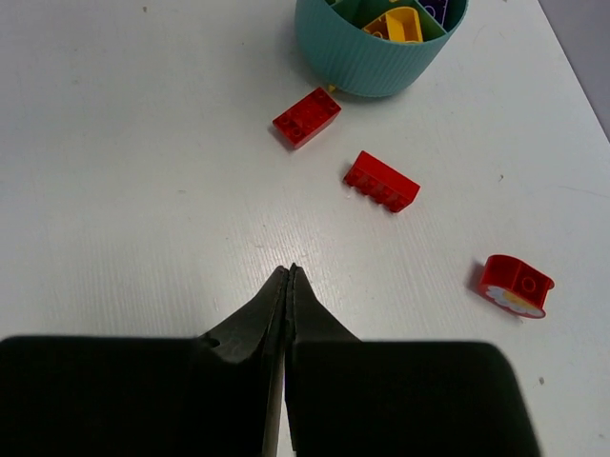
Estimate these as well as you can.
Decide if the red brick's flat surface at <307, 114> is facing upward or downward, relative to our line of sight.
Up.
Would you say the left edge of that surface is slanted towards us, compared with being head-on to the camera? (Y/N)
Y
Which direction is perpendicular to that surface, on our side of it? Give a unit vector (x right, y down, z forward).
x=0.18, y=-0.25, z=-0.95
